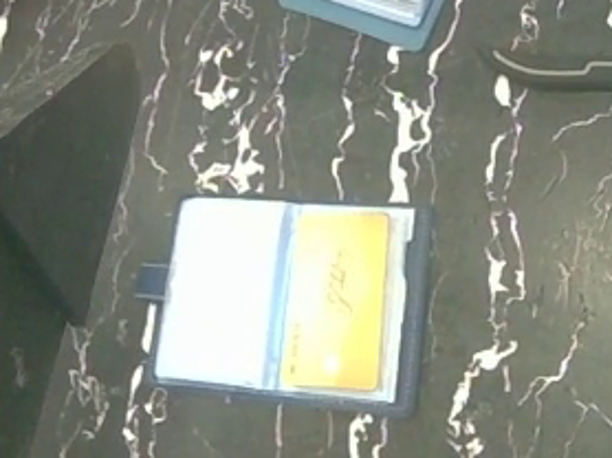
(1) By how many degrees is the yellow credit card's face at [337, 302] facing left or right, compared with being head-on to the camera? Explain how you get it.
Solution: Normal (right, down, forward): x=-0.42, y=-0.17, z=-0.89
Result: 23 degrees left.
